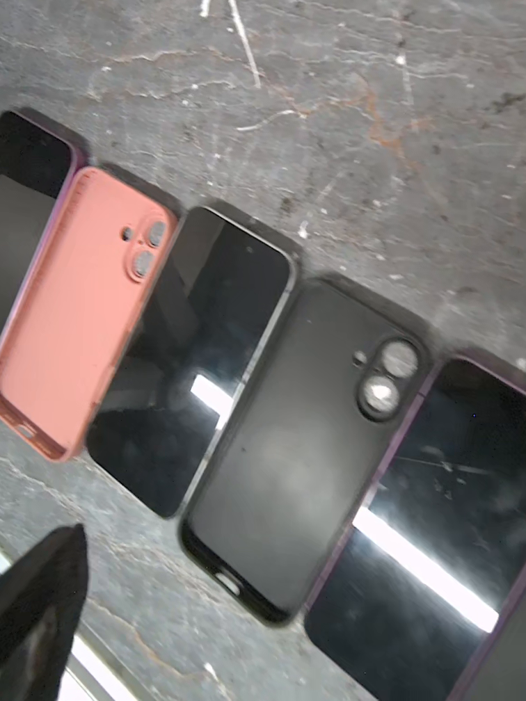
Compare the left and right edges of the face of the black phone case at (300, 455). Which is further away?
the left edge
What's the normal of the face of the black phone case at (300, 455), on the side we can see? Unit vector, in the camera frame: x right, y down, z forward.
x=-0.37, y=0.06, z=-0.93
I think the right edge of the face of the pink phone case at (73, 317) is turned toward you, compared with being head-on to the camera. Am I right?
yes
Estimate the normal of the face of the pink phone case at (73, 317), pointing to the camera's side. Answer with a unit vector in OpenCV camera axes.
x=-0.37, y=0.06, z=-0.93
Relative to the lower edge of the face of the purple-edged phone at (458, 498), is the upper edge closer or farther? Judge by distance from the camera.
closer
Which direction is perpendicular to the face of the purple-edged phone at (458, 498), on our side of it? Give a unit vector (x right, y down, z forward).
x=-0.39, y=0.08, z=-0.92
